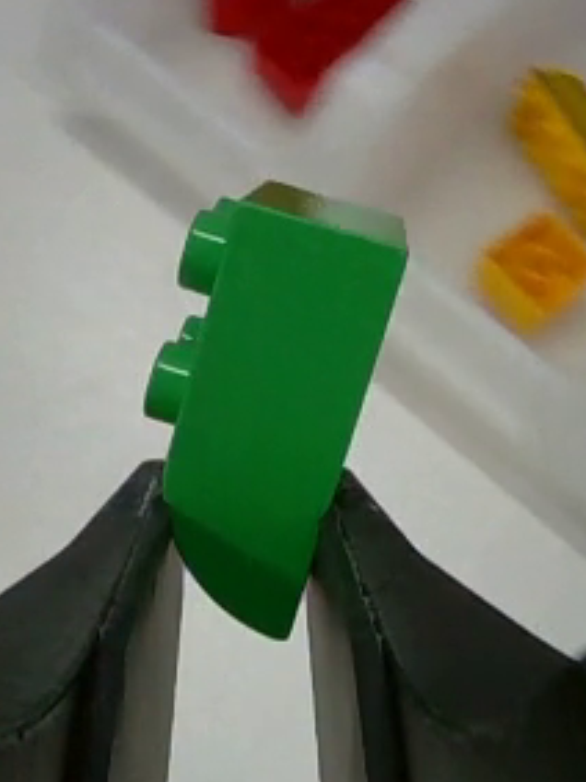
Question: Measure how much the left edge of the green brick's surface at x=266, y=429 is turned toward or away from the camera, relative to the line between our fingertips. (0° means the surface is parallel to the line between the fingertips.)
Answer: 6° away from the camera

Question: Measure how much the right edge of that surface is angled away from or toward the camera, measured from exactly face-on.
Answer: 6° toward the camera

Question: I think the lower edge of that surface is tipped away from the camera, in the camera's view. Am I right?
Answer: Yes

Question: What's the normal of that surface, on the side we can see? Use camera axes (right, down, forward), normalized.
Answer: [-0.08, 0.32, -0.94]

